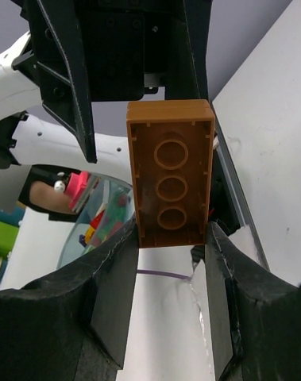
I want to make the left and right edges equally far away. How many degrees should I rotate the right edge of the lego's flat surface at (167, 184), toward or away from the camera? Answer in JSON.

{"turn": "toward", "degrees": 4}

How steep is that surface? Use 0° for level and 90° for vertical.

83 degrees

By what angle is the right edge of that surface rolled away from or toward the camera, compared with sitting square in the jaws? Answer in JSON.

{"direction": "away", "degrees": 6}

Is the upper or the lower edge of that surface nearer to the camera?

Upper

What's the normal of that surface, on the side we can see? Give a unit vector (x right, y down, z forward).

x=0.01, y=0.53, z=-0.85

